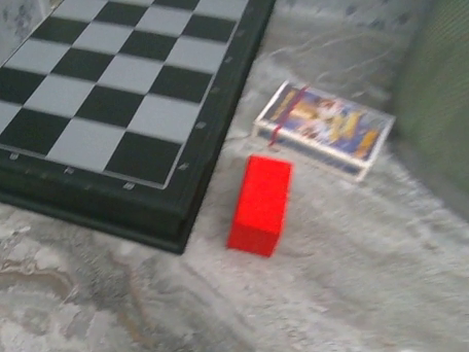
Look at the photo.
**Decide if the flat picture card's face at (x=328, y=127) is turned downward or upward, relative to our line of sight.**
up

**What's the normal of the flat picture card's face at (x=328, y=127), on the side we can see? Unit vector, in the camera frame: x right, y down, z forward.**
(0.14, -0.65, -0.74)

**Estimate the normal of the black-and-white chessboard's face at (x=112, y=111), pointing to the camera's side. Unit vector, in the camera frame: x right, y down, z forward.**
(0.14, -0.68, -0.72)

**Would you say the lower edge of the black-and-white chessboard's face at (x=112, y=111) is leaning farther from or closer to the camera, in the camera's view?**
closer

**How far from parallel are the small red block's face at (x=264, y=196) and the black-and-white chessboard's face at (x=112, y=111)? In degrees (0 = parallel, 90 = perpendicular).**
2 degrees

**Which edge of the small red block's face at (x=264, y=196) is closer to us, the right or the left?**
left

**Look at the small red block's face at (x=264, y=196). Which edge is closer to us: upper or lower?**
lower

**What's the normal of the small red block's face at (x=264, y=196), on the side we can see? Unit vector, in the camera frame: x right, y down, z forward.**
(0.15, -0.66, -0.74)

